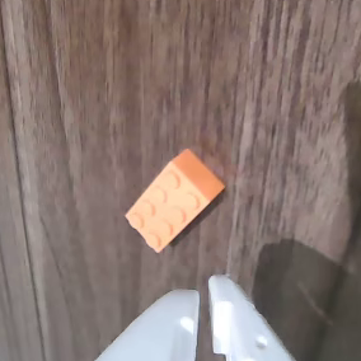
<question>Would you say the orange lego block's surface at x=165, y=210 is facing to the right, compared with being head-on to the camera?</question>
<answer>No</answer>
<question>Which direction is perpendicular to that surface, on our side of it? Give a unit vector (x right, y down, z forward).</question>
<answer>x=-0.54, y=0.34, z=-0.77</answer>
